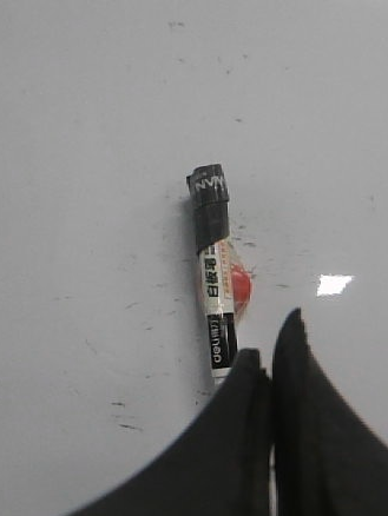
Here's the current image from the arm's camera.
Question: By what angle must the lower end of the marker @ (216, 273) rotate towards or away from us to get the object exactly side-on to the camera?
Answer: turn it away from us by 2°

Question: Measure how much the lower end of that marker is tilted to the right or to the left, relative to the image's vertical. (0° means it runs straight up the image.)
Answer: right by 5°

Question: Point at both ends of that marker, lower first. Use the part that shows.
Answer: (224, 382) and (207, 164)

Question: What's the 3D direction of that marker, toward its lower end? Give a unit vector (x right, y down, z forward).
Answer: (0.08, 1.00, -0.06)

